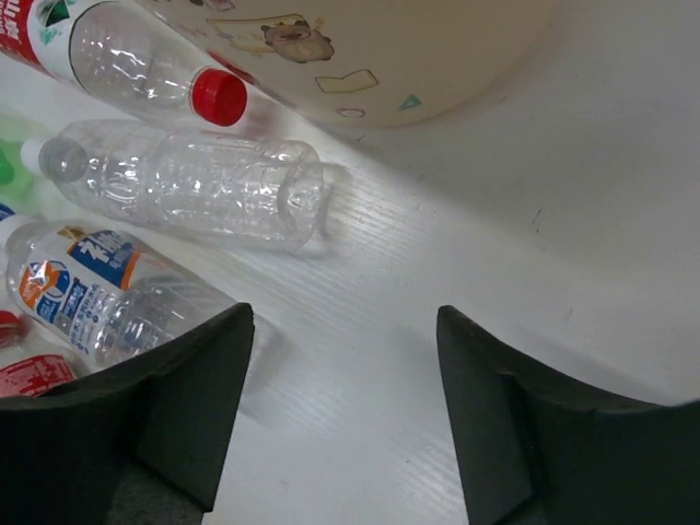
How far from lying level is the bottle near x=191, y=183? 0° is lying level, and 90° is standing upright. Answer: 15°.
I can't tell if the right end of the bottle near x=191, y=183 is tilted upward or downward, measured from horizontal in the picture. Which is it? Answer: Downward.
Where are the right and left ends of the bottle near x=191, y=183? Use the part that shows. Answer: x=325, y=204 and x=22, y=156
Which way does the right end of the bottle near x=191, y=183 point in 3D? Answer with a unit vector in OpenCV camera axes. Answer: [0.99, 0.16, -0.03]
